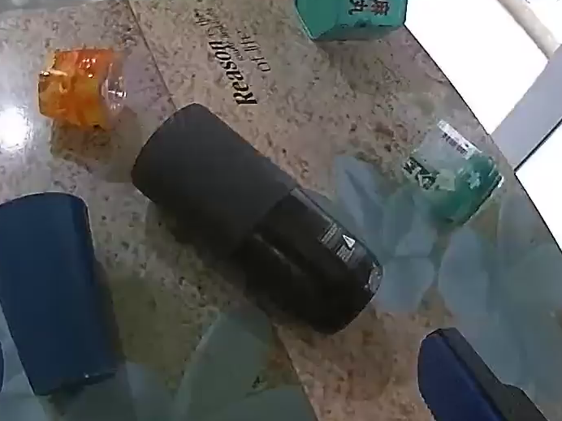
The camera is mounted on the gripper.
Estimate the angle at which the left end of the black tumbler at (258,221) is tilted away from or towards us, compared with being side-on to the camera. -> 4 degrees away
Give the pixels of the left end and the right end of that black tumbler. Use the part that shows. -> (160,126) and (357,315)
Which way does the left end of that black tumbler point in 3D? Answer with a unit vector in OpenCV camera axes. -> x=-0.72, y=-0.69, z=0.05
